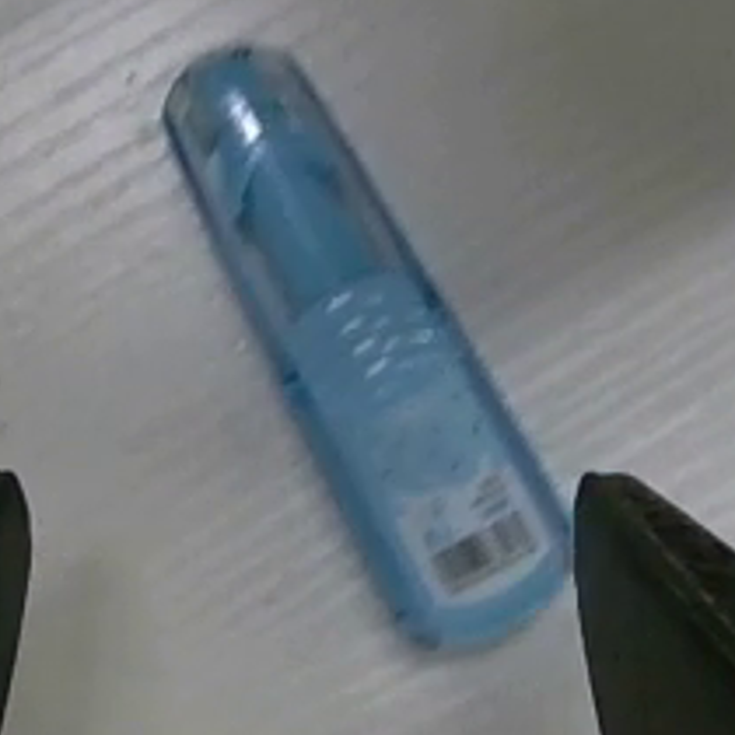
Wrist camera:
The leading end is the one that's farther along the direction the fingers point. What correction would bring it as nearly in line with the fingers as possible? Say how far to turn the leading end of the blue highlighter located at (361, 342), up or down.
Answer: turn it down by 33 deg
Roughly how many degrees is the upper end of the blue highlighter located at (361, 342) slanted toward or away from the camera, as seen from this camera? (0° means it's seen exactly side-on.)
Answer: away from the camera by 5 deg
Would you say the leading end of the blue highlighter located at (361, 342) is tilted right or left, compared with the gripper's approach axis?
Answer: left
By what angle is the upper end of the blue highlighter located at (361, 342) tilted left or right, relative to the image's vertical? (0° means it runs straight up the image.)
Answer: left by 27 deg
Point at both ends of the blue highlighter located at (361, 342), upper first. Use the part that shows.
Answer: (215, 50) and (508, 634)
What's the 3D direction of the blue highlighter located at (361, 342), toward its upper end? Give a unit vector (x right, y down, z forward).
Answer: [-0.45, -0.89, 0.07]
